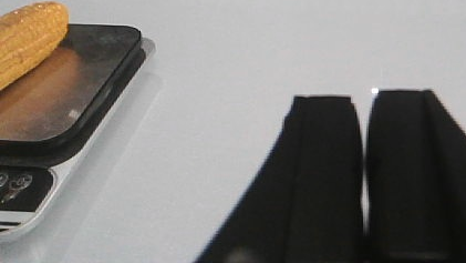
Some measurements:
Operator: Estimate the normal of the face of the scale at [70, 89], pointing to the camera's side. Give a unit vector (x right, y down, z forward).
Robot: x=-0.09, y=-0.77, z=-0.64
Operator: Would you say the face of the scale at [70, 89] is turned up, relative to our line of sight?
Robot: Yes
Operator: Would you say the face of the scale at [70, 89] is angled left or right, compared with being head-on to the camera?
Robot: Left
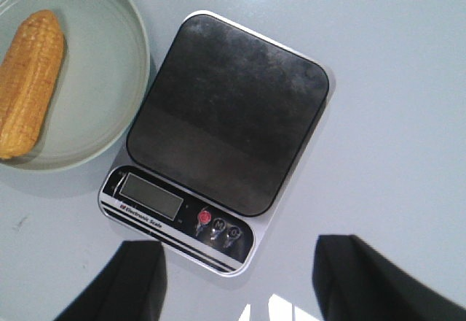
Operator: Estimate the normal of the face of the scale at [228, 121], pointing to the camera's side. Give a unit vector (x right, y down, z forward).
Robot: x=-0.04, y=-0.05, z=-1.00
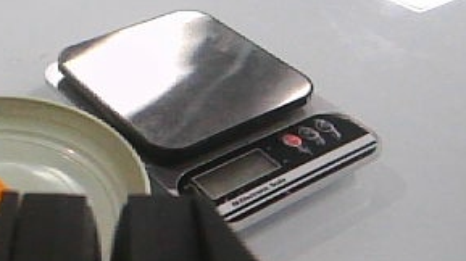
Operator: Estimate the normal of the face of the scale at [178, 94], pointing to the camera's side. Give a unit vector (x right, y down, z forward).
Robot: x=0.10, y=-0.80, z=-0.59
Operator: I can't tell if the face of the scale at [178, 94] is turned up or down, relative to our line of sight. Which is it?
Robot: Up
